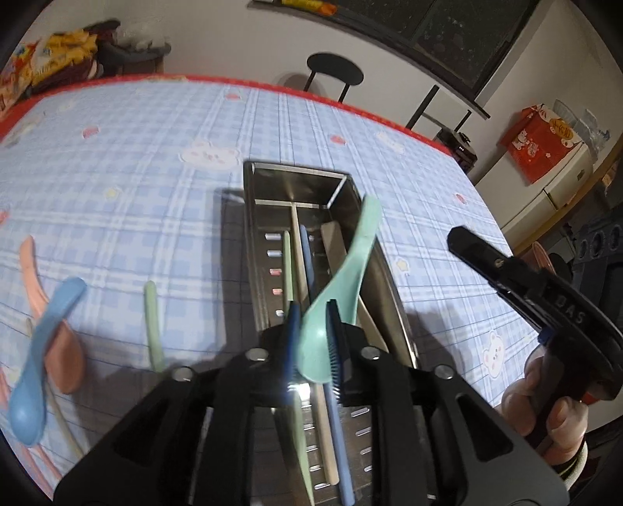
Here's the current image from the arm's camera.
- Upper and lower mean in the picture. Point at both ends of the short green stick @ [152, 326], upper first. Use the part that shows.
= [149, 280] and [159, 372]
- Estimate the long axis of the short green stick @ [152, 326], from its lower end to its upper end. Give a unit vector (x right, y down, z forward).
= (-0.32, -0.84, 0.44)
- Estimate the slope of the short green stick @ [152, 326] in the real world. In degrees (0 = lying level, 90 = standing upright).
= 1 degree
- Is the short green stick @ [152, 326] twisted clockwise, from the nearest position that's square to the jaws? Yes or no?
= No
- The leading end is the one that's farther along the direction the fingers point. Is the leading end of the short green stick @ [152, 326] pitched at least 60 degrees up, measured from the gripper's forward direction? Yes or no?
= No
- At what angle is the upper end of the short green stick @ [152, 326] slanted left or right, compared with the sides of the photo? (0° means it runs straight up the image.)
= Left by 6 degrees
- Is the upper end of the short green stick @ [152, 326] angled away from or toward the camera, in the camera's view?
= Away
